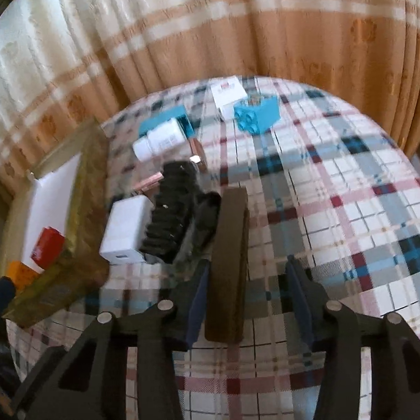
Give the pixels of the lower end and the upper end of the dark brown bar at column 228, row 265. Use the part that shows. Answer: column 221, row 343 and column 236, row 187
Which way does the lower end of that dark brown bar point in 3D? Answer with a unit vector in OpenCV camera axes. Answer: (-0.15, 0.83, -0.53)
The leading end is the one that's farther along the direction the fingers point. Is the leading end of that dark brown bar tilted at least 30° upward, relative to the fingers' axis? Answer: yes
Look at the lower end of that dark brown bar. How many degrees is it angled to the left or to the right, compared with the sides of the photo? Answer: 6° to the left
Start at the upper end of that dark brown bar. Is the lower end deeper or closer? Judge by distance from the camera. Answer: closer
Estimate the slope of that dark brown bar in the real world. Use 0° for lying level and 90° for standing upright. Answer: 2°
